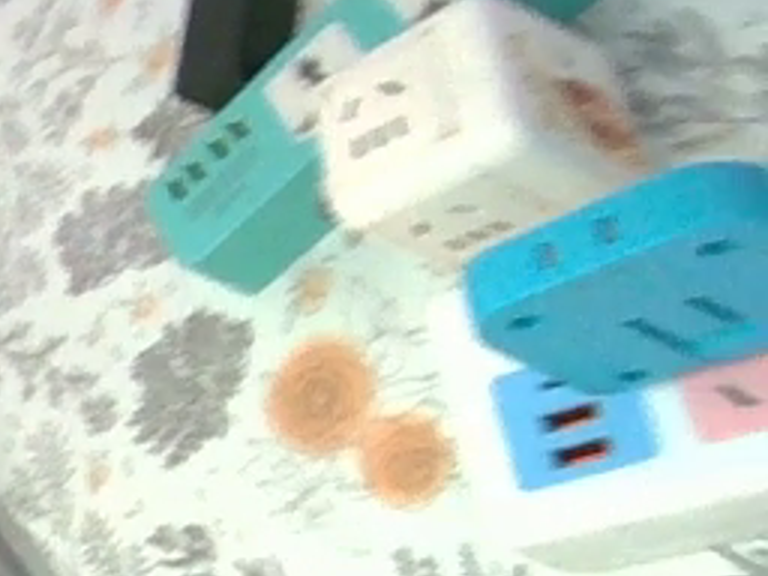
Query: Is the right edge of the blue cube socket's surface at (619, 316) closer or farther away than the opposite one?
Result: farther away
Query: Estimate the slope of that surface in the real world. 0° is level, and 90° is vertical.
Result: 88°
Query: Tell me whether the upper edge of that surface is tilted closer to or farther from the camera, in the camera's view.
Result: closer
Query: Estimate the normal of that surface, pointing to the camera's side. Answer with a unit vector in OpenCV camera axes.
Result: (0.16, 0.83, -0.54)
